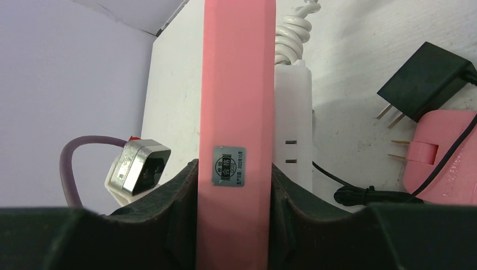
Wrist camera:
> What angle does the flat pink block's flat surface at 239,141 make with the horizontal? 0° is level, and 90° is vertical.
53 degrees
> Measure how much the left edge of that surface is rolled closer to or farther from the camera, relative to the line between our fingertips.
1 degree farther
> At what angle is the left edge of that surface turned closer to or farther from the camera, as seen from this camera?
0 degrees
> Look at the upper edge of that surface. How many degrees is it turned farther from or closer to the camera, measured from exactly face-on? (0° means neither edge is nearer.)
3 degrees closer
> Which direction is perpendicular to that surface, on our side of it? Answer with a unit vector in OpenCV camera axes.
[-0.01, 0.03, -1.00]
